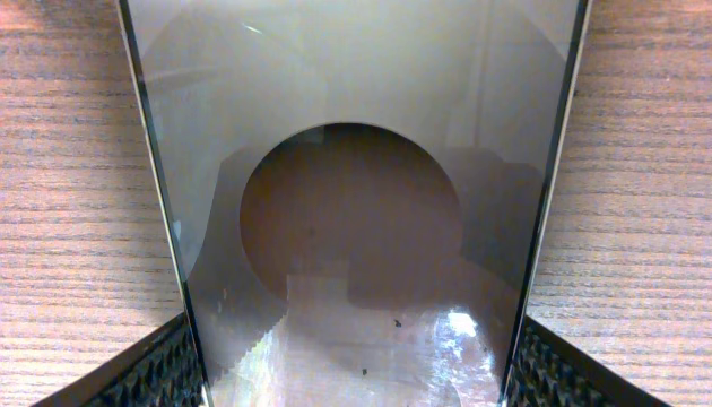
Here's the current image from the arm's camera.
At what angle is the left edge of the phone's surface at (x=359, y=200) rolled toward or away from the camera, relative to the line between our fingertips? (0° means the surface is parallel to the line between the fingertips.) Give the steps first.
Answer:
Normal (right, down, forward): (-0.02, 0.32, -0.95)
Line between the fingertips: (1.00, 0.01, -0.02)
Result: 0 degrees
